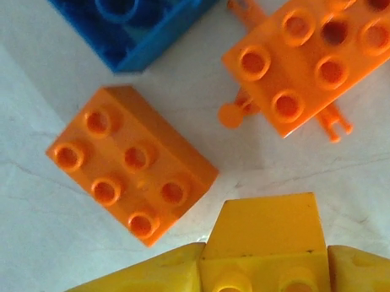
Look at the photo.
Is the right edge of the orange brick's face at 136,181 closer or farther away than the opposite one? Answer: closer
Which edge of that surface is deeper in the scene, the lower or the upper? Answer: lower
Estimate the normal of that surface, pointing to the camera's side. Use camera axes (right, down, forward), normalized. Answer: x=-0.25, y=0.18, z=-0.95
